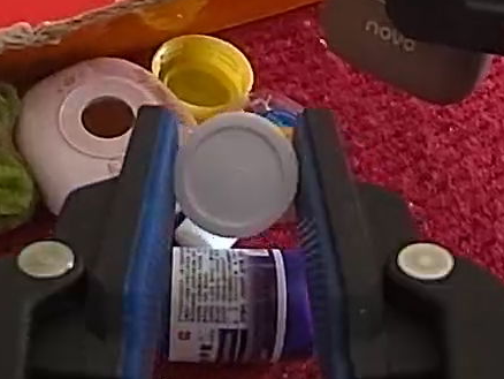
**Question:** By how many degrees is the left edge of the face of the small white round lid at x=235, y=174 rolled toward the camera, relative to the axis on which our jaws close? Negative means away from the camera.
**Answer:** -5

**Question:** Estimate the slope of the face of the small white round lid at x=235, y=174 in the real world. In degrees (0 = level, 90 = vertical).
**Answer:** 40°.

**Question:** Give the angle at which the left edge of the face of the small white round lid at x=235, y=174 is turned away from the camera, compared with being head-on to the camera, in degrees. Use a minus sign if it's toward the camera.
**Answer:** 4

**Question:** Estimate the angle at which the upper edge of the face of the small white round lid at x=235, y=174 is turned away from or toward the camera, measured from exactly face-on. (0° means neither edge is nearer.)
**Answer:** 4° toward.

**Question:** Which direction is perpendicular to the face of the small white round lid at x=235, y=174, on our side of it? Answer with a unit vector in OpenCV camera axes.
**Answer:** (-0.05, 0.09, -0.99)

